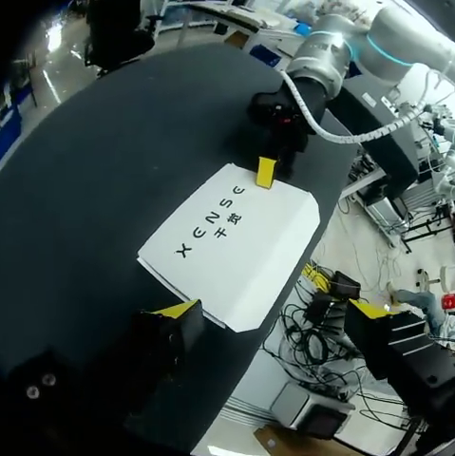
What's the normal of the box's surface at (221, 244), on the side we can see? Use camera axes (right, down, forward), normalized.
[-0.16, -0.60, -0.79]

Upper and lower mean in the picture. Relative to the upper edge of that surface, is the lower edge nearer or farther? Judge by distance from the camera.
nearer

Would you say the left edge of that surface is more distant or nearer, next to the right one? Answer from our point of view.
more distant

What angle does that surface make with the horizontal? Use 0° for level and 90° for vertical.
30 deg

